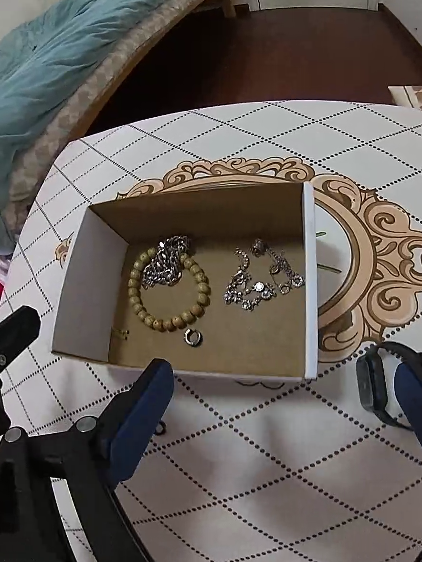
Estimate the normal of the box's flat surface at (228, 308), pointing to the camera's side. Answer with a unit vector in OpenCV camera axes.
x=-0.30, y=-0.33, z=-0.89
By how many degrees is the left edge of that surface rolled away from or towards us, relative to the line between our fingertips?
Away by 5 deg.
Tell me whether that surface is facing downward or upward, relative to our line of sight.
Up.
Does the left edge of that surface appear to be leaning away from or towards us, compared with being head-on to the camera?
Away.
